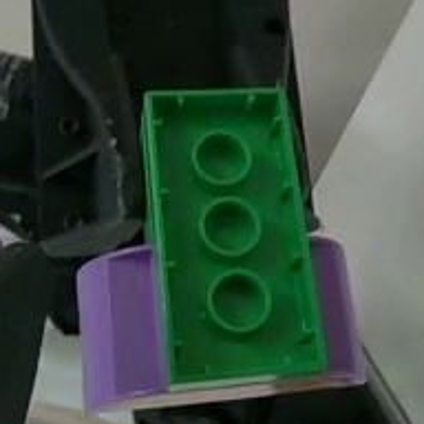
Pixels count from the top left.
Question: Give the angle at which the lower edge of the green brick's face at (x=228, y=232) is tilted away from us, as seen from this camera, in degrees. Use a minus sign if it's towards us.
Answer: -18

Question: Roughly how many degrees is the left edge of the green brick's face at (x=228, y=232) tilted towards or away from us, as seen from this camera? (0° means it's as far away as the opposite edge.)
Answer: Towards us by 7°.

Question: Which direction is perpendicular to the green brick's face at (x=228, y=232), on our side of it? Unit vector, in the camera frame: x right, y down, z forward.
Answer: (0.09, -0.33, -0.94)

